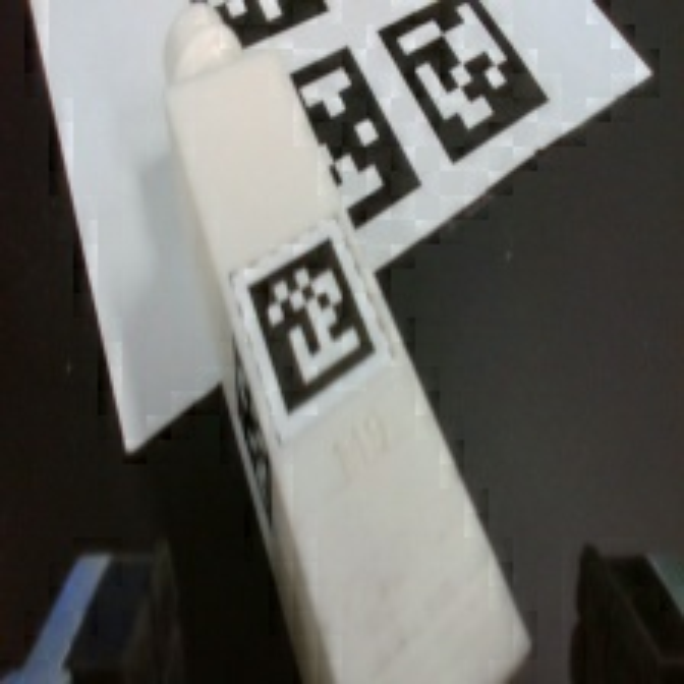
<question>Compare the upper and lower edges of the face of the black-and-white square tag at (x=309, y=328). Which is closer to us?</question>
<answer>Lower.</answer>
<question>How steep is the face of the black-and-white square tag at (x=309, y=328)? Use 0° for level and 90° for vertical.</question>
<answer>1°.</answer>
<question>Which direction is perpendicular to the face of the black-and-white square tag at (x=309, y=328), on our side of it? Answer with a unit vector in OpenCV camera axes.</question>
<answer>(0.07, -0.61, -0.79)</answer>
